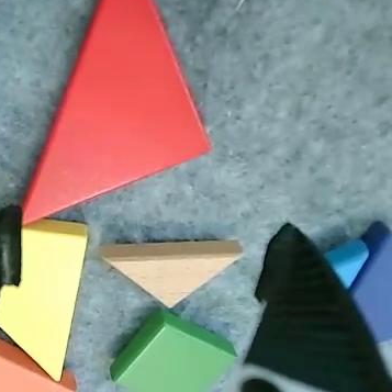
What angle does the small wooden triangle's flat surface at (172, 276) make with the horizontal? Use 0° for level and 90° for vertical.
2 deg
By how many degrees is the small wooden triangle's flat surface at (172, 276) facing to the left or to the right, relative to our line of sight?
Right by 15 deg
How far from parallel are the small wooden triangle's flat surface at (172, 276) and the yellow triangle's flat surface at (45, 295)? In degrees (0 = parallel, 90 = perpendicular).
2 deg
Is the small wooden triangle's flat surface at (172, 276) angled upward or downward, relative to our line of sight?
Down
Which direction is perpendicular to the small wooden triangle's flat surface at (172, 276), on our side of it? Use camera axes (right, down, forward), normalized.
x=0.25, y=0.54, z=-0.81
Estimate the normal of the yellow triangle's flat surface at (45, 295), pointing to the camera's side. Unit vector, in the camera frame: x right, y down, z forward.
x=0.23, y=0.51, z=-0.83
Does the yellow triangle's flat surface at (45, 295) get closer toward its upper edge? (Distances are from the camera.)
Yes
